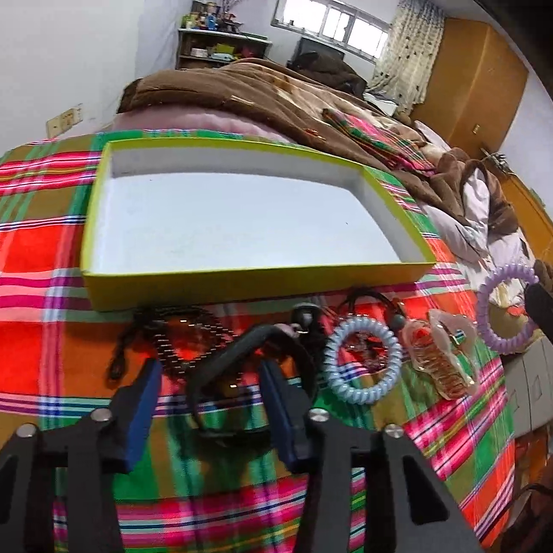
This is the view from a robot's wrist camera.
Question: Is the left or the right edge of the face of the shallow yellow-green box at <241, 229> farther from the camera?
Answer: the right edge

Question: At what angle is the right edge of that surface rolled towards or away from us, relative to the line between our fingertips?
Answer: away from us by 7°

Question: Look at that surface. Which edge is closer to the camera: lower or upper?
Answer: the lower edge

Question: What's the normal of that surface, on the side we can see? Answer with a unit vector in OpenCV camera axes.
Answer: x=0.34, y=-0.59, z=-0.73

